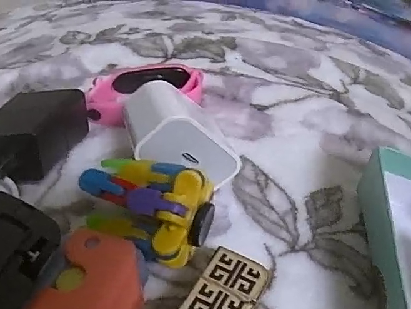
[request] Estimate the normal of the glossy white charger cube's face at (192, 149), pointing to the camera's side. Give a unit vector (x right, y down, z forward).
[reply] x=0.31, y=0.51, z=-0.80
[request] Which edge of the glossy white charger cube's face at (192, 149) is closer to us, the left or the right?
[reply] The left edge
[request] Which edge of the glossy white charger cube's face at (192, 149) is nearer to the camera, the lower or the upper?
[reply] The upper edge
